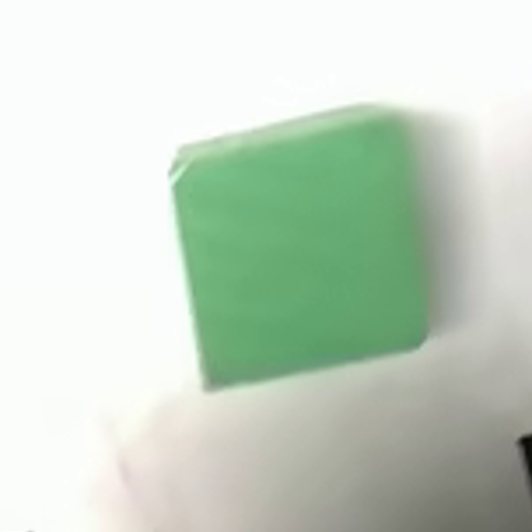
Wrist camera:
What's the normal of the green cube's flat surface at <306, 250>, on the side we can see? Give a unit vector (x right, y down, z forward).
x=0.04, y=0.17, z=-0.99
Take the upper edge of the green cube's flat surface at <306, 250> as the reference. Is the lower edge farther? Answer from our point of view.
yes
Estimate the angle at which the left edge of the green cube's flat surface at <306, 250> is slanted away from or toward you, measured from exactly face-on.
toward me by 4°
